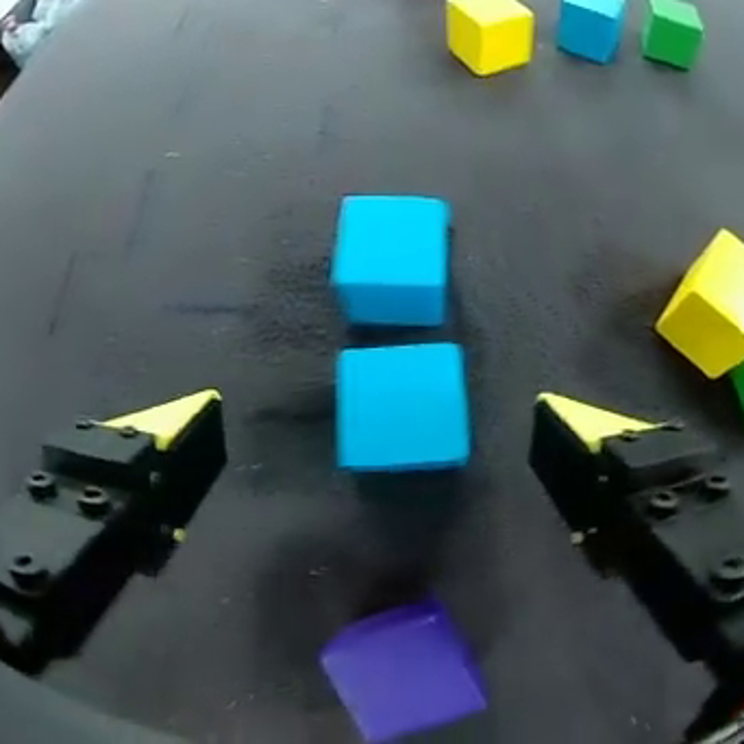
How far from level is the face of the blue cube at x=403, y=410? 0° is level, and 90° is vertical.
1 degree
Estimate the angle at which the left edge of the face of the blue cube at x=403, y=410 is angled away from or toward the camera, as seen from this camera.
away by 2 degrees
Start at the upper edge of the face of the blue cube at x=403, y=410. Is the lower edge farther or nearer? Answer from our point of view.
nearer
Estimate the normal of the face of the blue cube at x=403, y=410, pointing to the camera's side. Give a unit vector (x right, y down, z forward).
(-0.10, -0.28, -0.95)
